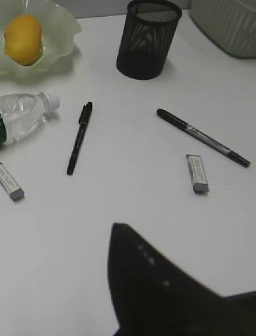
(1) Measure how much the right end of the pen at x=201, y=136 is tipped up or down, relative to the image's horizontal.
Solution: Down by 31°
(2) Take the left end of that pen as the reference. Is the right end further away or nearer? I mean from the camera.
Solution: Nearer
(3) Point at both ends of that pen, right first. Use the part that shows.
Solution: x=249, y=165 and x=157, y=110
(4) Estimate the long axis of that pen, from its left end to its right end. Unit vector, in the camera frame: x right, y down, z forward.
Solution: x=0.77, y=0.59, z=-0.26
